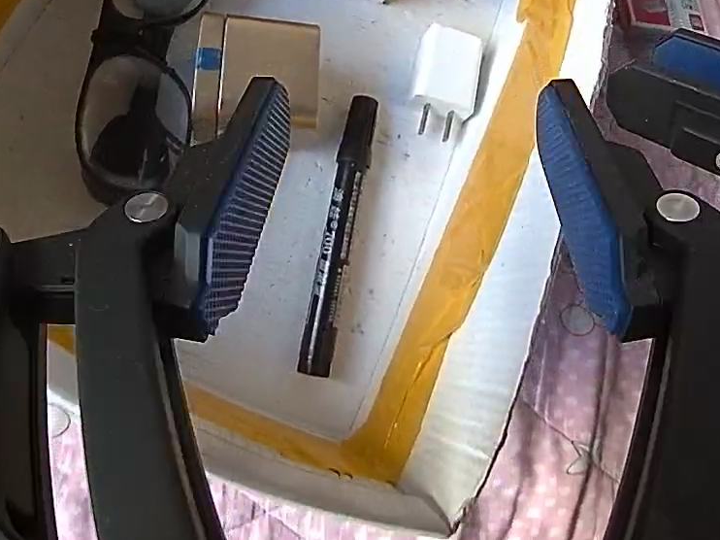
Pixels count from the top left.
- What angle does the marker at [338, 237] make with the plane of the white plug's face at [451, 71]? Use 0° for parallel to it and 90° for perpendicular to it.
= 1°
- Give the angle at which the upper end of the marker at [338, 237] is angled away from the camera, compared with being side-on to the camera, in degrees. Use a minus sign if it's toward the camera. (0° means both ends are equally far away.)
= 7
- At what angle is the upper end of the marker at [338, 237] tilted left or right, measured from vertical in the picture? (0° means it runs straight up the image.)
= 11° right
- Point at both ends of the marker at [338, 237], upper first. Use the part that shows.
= [366, 96] and [311, 375]
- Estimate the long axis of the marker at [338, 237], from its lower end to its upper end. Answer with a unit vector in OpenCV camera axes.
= (0.18, -0.98, 0.06)
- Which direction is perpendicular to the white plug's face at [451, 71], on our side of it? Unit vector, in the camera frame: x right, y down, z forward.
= (0.16, -0.04, -0.99)
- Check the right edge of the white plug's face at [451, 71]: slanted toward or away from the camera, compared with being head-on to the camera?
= away
